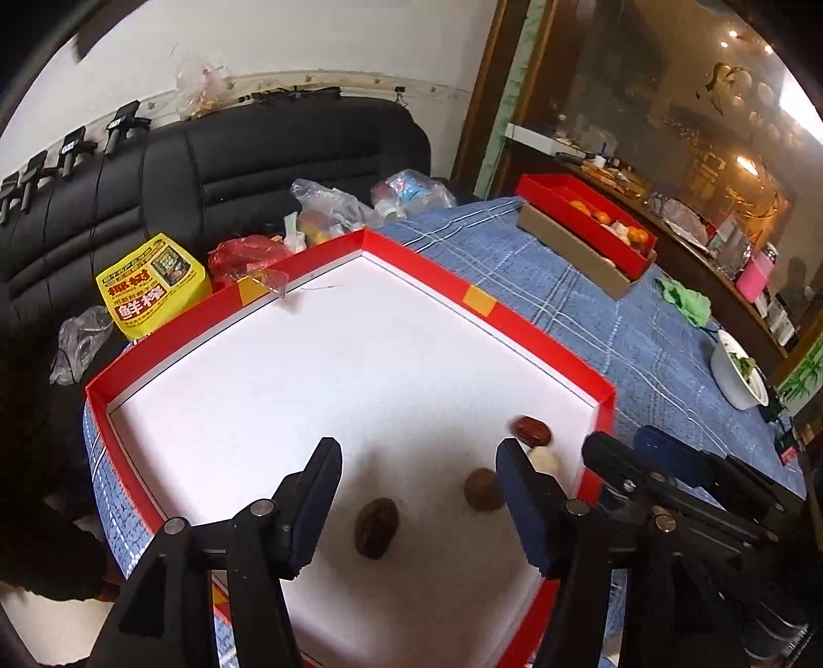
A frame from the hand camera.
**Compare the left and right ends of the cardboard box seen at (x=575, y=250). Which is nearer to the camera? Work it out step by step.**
Ends: left (x=520, y=211); right (x=627, y=294)
Axis, right to left (right, down, forward): x=-0.63, y=-0.65, z=0.43
Result: The right end

